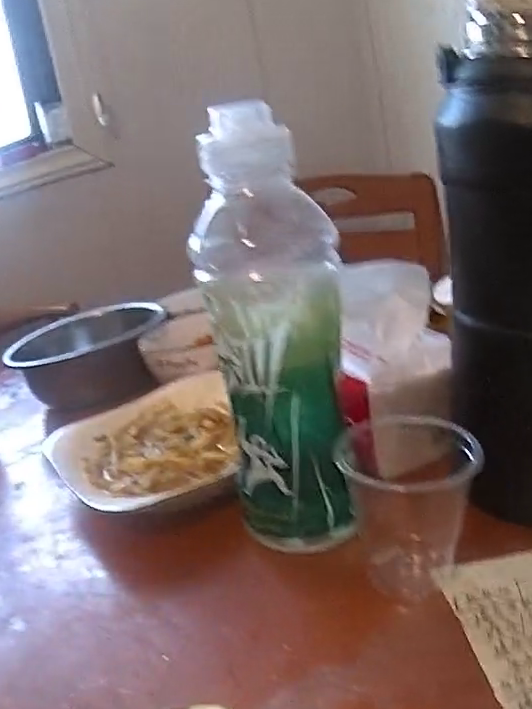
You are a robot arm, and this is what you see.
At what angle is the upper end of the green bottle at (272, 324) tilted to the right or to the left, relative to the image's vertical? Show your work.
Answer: Ends: upper (237, 102); lower (300, 552)
Result: 8° to the left
